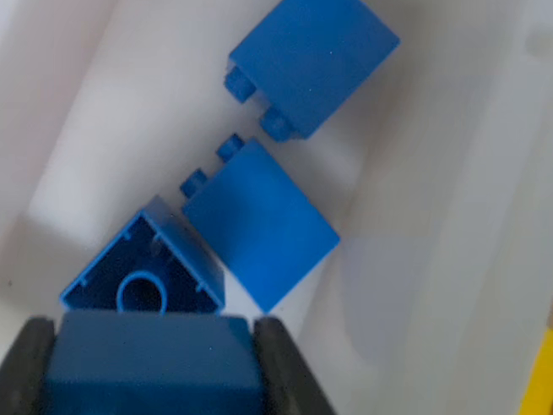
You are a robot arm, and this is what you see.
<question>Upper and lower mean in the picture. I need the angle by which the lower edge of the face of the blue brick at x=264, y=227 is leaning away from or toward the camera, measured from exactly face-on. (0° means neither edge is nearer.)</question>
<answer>10° away</answer>
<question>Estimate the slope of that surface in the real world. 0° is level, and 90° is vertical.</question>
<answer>2°</answer>
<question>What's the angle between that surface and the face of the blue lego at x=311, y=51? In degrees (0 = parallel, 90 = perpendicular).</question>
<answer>2°</answer>
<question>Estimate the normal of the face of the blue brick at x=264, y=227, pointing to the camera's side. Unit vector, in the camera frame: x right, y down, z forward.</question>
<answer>[0.09, 0.14, -0.99]</answer>
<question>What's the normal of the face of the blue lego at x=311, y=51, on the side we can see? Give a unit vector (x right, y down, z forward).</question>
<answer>[0.10, 0.10, -0.99]</answer>
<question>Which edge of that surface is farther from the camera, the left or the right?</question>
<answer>right</answer>
